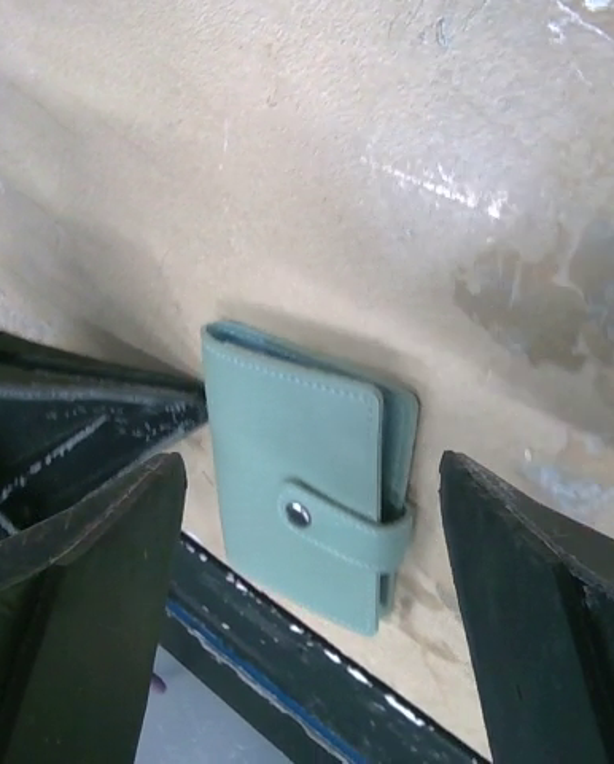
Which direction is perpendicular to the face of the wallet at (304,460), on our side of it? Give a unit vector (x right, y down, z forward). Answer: [-0.58, 0.38, -0.72]
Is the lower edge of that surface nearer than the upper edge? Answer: nope
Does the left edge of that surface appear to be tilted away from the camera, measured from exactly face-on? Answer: yep
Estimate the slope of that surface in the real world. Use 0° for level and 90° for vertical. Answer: 3 degrees
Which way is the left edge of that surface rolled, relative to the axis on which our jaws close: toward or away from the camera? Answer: away from the camera
